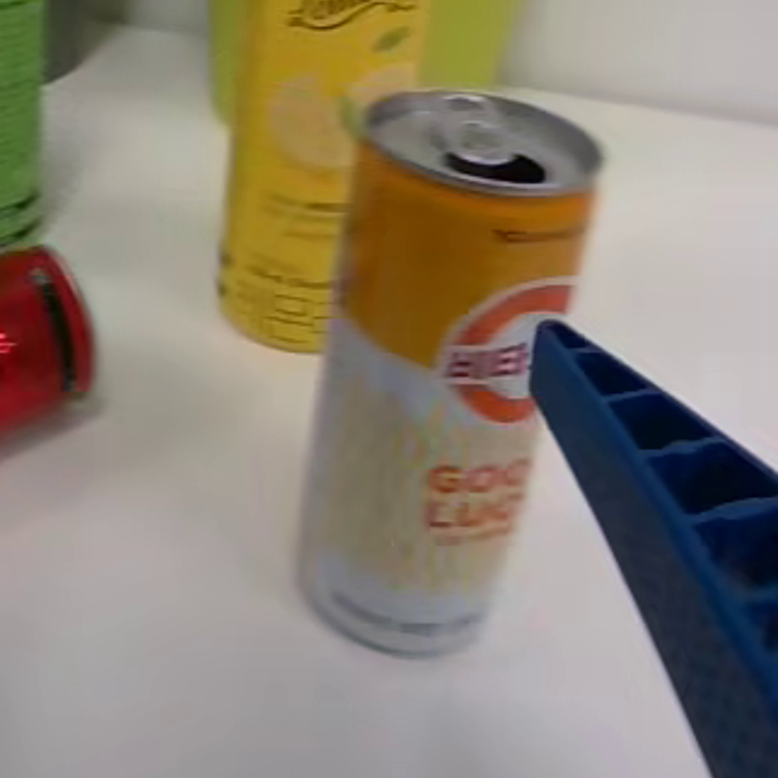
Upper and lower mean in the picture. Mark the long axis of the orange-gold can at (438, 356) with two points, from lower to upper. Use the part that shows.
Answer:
(374, 645) and (494, 97)
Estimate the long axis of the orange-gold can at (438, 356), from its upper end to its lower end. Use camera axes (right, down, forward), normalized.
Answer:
[-0.18, 0.79, 0.59]
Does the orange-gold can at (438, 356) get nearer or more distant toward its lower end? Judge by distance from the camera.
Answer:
More distant
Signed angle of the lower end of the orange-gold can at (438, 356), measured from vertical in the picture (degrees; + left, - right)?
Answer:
12
